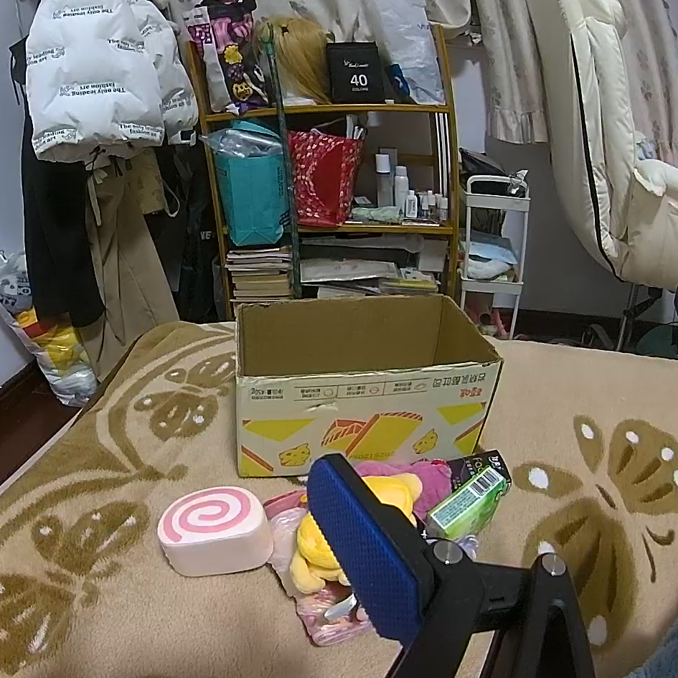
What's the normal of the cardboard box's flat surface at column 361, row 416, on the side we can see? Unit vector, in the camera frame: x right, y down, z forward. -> (0.21, 0.50, -0.84)
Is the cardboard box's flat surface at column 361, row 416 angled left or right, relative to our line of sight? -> right
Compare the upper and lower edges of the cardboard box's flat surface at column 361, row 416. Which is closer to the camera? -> upper
